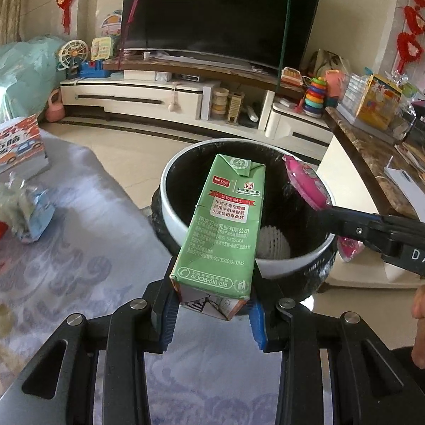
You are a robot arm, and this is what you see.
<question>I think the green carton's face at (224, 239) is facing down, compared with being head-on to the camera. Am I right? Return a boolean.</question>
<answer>False</answer>
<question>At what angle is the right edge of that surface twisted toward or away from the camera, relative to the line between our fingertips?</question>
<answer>Away from the camera by 3°.</answer>
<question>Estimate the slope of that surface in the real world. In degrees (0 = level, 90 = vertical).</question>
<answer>3°.</answer>
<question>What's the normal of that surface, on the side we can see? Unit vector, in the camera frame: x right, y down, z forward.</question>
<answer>[0.08, -0.64, -0.76]</answer>
